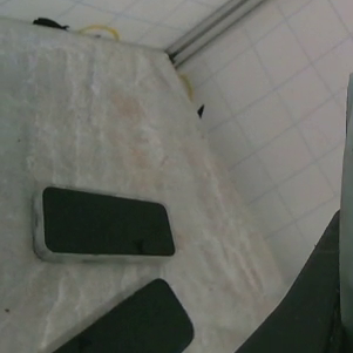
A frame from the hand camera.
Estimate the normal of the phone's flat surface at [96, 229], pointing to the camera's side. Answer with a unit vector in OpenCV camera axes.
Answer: x=0.65, y=-0.49, z=-0.58
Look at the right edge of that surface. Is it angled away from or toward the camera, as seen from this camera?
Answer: Away.
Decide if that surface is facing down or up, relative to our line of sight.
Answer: Up.
